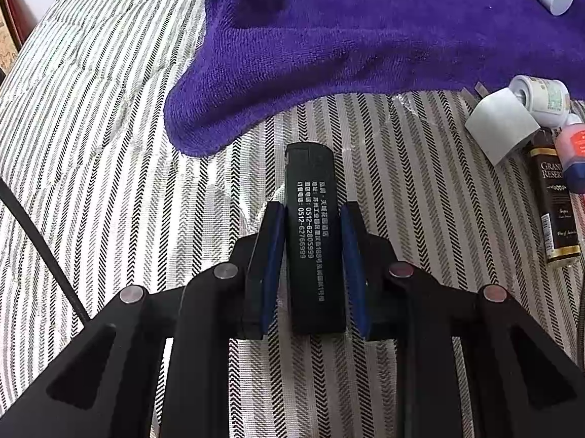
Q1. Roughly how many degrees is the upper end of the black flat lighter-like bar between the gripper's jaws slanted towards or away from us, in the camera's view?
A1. Away from us by 13 degrees.

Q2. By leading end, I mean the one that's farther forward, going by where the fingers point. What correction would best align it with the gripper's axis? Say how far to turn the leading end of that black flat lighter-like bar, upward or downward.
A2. Turn it downward by 43 degrees.

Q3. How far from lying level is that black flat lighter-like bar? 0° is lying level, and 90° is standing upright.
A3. 2 degrees.

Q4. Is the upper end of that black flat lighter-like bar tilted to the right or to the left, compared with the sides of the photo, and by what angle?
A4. To the left by 4 degrees.

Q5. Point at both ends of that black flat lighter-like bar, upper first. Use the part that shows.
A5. column 307, row 141 and column 319, row 336

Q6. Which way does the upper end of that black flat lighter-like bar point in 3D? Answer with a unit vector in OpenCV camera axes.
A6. (-0.03, -0.96, 0.27)

